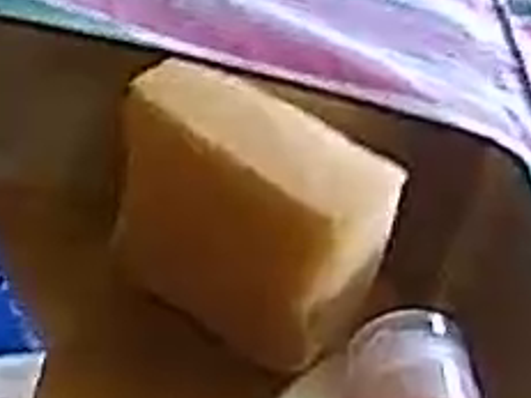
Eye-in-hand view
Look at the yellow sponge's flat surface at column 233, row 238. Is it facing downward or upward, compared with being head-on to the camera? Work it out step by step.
Normal (right, down, forward): (-0.44, 0.46, -0.77)
Result: Down
